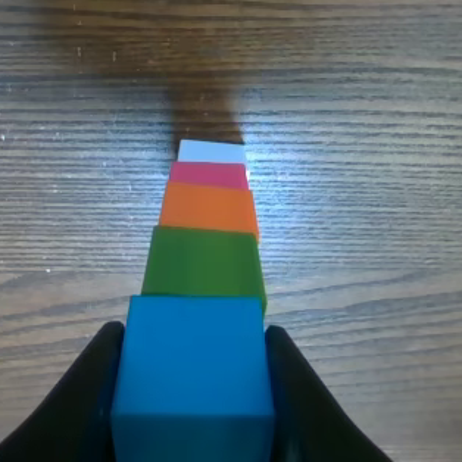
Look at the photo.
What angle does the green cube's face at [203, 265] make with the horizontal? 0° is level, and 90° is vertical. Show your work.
Normal (right, down, forward): (0.08, -0.85, -0.53)
Up: (0.05, 0.49, -0.87)
Result: 87°
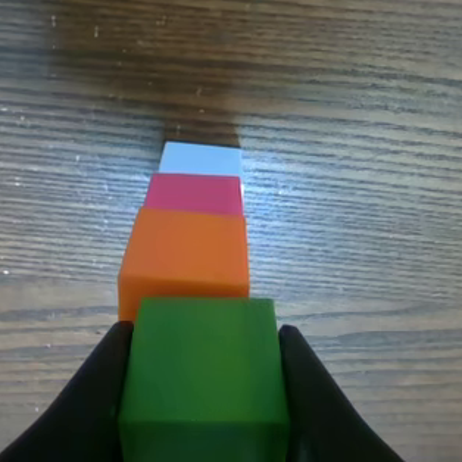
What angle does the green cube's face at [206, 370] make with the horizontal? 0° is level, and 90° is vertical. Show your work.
Normal (right, down, forward): (0.05, -0.67, -0.74)
Up: (0.03, 0.54, -0.84)
Result: 75°
